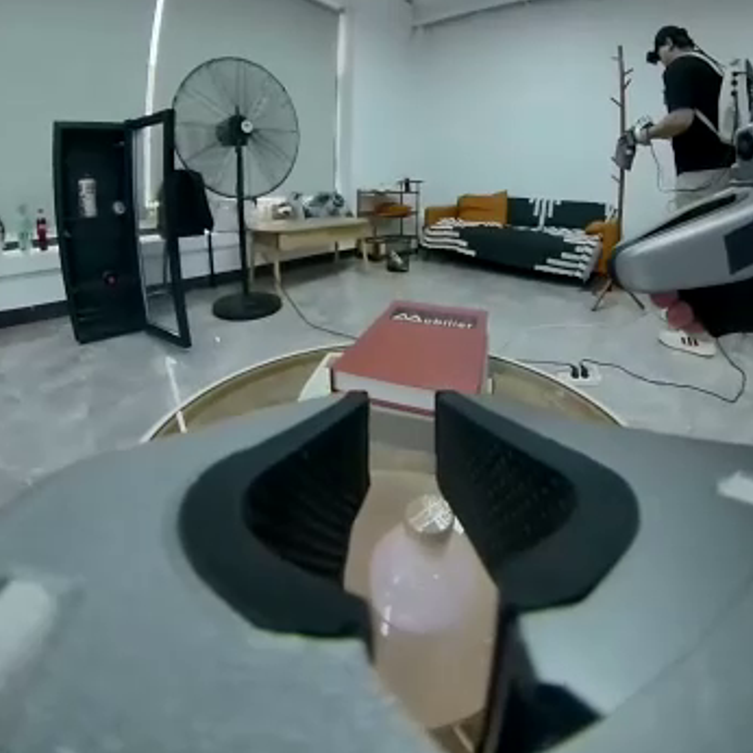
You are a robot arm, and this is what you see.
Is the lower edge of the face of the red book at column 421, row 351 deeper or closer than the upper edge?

closer

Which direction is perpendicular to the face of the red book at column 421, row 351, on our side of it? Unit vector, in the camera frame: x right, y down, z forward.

x=0.01, y=-0.83, z=-0.56

